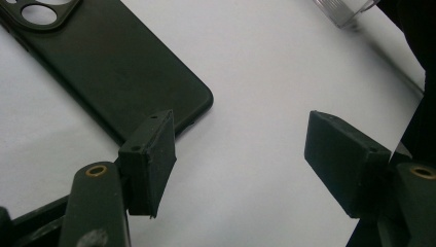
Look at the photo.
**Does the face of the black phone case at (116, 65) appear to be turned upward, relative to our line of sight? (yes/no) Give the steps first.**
Normal (right, down, forward): x=0.41, y=-0.41, z=-0.81
Result: yes

